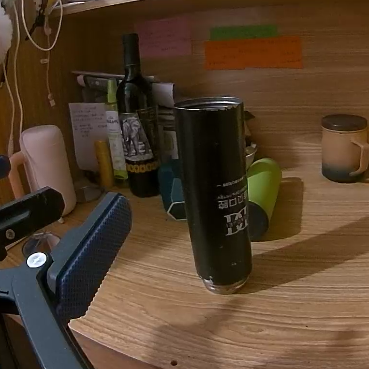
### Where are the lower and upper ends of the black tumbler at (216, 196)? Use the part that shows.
(228, 293) and (207, 97)

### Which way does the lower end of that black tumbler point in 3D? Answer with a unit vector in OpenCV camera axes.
[0.12, 0.91, 0.39]

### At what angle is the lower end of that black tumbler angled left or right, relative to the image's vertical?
6 deg right

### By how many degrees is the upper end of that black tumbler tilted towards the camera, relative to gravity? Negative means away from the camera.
-1

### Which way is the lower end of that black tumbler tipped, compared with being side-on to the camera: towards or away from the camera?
away

